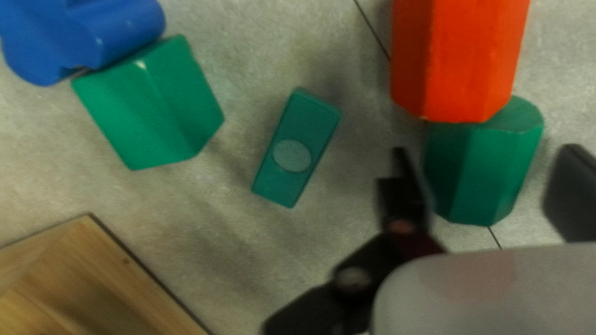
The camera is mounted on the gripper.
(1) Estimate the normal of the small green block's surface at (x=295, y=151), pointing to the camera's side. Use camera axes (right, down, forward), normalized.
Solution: x=-0.16, y=0.50, z=-0.85
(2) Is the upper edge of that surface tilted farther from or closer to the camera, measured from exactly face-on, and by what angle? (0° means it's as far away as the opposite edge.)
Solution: Closer by 28°
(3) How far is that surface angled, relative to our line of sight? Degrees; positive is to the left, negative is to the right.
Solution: 11
